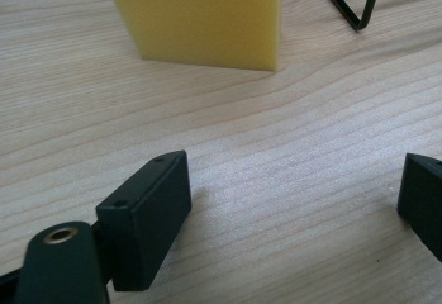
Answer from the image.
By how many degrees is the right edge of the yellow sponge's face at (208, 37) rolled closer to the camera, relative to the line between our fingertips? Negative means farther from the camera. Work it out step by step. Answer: Normal (right, down, forward): x=-0.20, y=0.86, z=-0.46
Line between the fingertips: x=0.99, y=0.00, z=-0.17
Result: 7
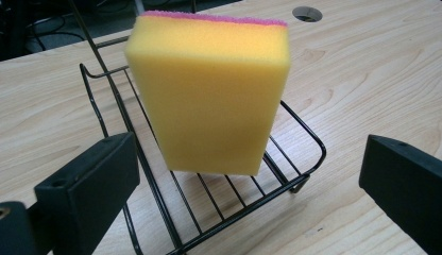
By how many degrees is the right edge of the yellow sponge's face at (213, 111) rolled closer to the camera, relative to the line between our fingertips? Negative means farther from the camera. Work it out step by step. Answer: Normal (right, down, forward): x=-0.06, y=0.79, z=-0.61
Line between the fingertips: x=1.00, y=0.00, z=-0.02
Result: 3
